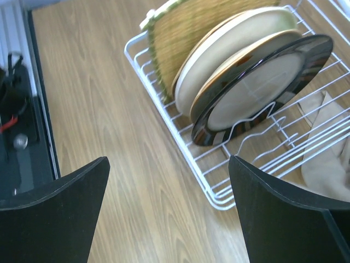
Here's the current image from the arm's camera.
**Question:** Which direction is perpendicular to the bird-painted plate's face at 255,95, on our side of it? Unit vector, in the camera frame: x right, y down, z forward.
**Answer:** (0.40, 0.79, -0.47)

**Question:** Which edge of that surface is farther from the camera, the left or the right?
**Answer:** right

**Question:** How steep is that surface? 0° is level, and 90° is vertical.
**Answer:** 77°

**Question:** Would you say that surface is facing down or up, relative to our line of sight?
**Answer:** down

